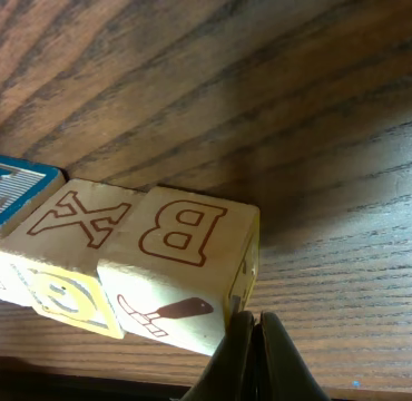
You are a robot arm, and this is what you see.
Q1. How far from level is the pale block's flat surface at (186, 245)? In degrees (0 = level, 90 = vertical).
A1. 89°.

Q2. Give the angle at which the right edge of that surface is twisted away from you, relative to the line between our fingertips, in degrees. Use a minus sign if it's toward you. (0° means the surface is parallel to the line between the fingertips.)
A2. 2

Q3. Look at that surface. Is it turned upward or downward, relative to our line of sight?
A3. Upward.

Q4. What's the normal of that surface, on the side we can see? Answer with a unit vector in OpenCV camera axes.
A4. x=-0.05, y=-0.73, z=-0.68

